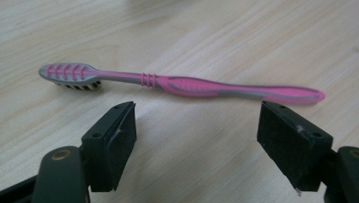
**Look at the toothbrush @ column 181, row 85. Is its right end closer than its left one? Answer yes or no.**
no

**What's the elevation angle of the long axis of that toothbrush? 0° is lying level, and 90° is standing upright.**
4 degrees

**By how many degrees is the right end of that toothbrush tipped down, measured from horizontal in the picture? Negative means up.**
6

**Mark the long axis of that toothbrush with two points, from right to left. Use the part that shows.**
column 324, row 99 and column 39, row 71

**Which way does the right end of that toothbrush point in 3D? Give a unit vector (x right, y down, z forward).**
[0.98, 0.08, 0.19]

